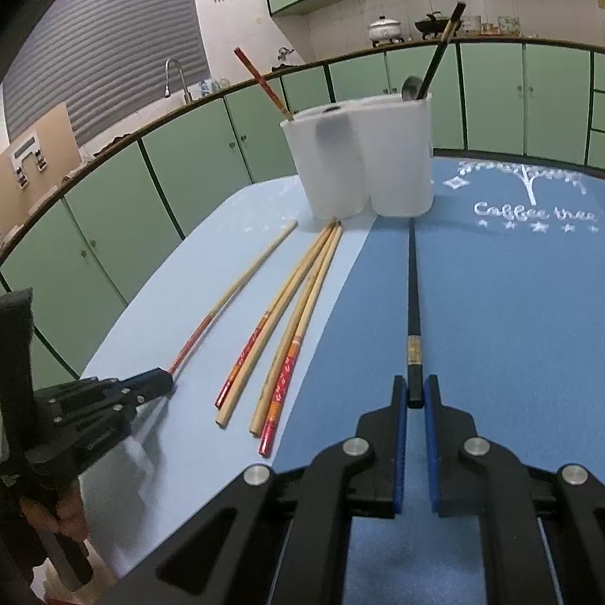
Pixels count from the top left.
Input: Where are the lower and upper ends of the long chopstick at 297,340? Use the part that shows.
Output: 262,456 and 342,226
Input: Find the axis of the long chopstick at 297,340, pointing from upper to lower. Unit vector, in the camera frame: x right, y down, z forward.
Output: x=-0.29, y=0.70, z=-0.66
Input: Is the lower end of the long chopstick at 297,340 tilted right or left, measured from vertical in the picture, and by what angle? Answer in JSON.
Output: {"direction": "left", "degrees": 19}
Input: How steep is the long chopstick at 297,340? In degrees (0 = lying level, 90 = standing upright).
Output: 1 degree
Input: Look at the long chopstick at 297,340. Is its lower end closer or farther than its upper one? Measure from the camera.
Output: closer
